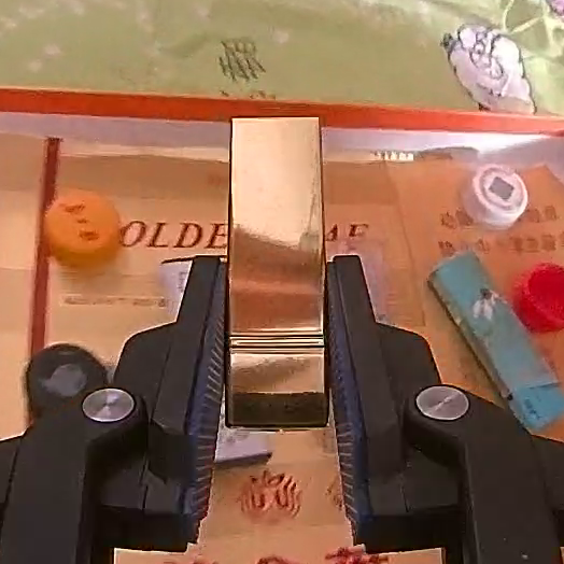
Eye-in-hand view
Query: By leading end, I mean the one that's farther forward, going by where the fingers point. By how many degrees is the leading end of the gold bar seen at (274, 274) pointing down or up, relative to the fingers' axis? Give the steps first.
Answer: Ends: upper (275, 118); lower (274, 429)
Axis, lower to upper (right, down, forward): [0.00, -0.97, 0.25]
Fingers: [-0.01, -0.51, 0.86]
Result: Up by 45°
